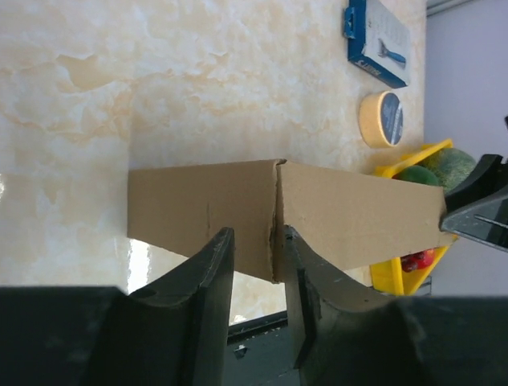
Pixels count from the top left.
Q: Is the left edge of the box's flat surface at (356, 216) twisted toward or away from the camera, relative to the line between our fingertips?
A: toward the camera
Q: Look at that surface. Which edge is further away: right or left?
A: the right edge
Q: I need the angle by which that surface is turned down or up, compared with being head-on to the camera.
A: 2° up
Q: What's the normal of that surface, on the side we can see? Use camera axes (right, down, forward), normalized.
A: [0.69, -0.06, -0.72]
